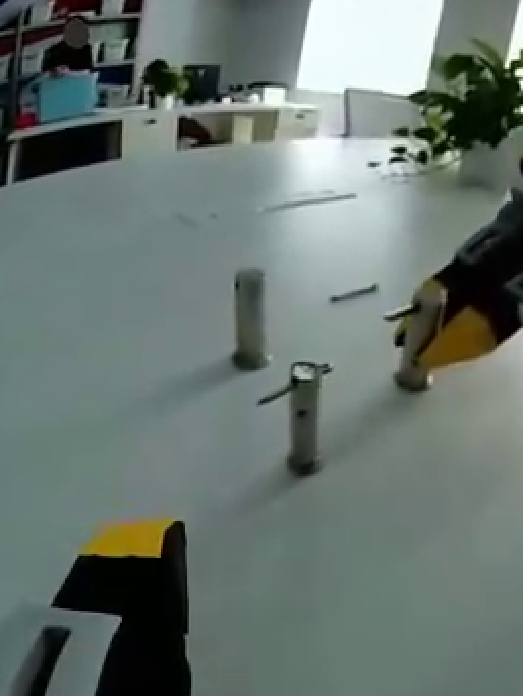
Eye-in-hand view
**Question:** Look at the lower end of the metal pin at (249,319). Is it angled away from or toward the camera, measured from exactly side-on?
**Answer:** away from the camera

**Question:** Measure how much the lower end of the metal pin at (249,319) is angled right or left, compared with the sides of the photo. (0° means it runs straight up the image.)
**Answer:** 2 deg right

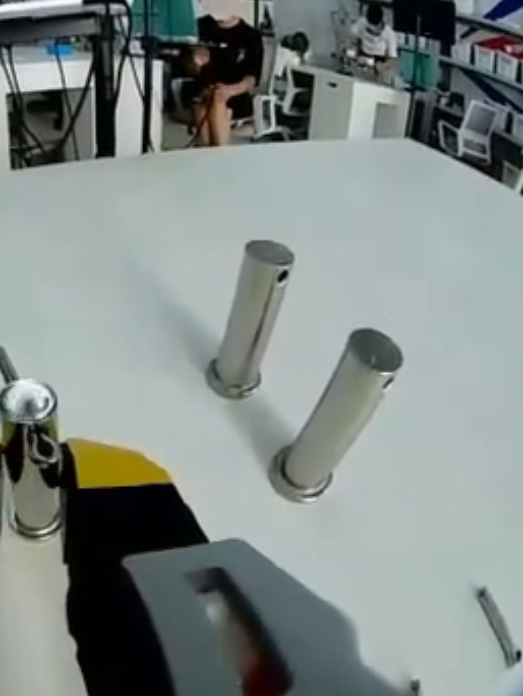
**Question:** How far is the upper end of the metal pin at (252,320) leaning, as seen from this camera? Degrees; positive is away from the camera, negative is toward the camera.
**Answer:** -35

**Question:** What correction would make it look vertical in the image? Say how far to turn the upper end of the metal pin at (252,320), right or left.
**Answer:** turn it 17 deg left

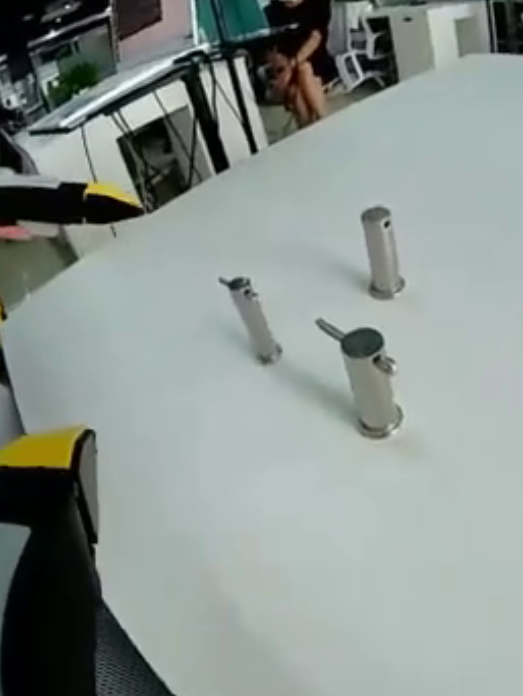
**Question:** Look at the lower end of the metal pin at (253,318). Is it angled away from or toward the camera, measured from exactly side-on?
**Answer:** away from the camera

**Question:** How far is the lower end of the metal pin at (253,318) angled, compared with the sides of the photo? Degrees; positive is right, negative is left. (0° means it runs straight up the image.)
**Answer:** 24

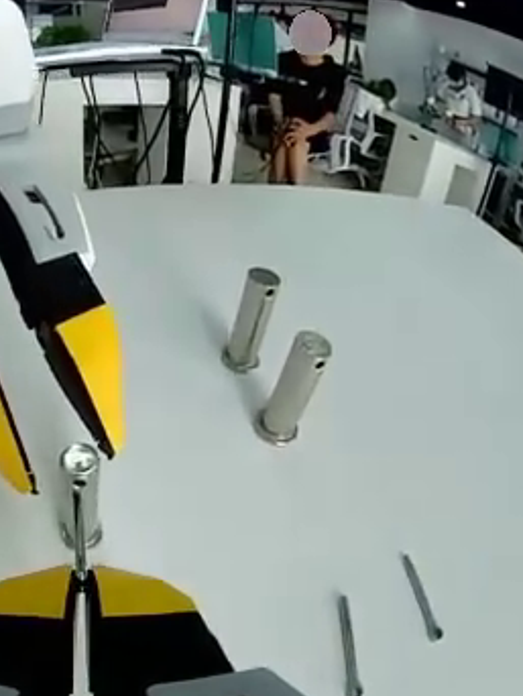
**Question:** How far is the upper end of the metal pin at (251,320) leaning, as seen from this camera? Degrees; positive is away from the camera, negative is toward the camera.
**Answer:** -35

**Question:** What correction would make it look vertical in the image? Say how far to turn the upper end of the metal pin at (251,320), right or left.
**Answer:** turn it 16 deg left

